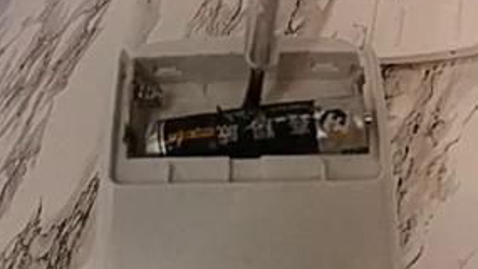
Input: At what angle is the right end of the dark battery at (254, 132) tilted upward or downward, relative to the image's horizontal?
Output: 5 deg up.
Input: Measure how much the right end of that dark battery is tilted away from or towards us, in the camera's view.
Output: 1 deg away.
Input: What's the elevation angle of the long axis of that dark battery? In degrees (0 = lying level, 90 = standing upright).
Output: 33 deg.
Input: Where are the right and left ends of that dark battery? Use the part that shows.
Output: (368, 124) and (140, 142)
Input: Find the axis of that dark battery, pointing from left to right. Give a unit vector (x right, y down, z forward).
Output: x=1.00, y=-0.08, z=-0.01
